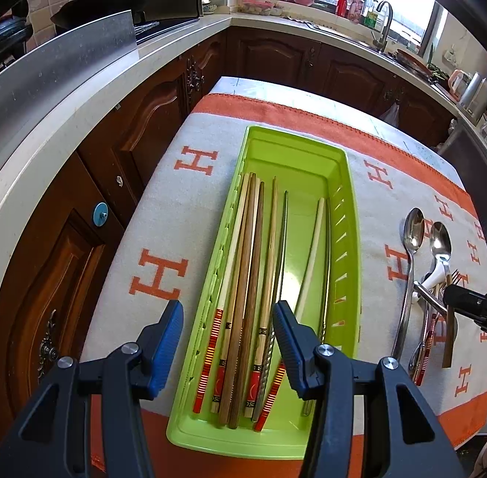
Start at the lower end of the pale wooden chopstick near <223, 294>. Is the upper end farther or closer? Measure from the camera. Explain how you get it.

Ends: upper <247, 173>; lower <196, 413>
Axis, lower to upper (right, down, forward): (0.16, -0.87, 0.47)
Result: Farther

